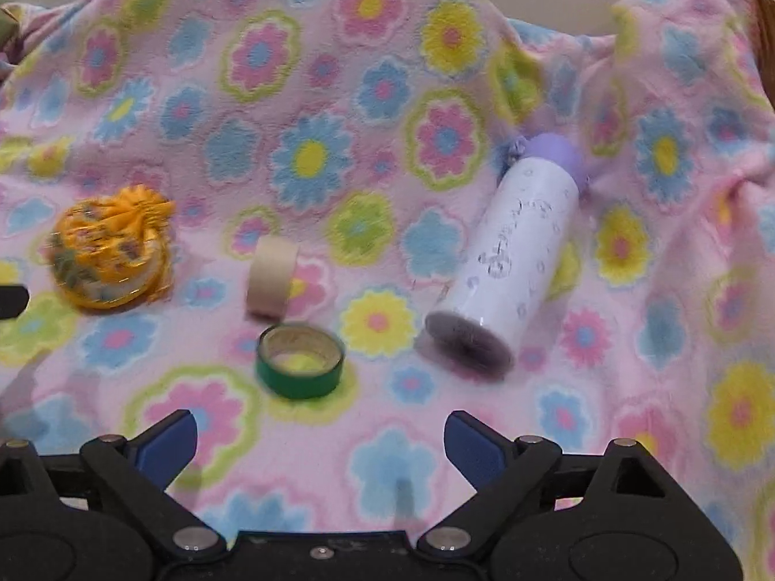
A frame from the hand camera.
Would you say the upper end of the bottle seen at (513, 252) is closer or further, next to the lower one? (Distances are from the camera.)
Further
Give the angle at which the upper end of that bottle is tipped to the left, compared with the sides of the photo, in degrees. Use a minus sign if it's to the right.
-23
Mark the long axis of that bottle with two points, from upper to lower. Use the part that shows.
(557, 134) and (459, 367)
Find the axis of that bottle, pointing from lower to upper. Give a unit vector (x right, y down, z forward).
(0.48, -0.77, 0.42)
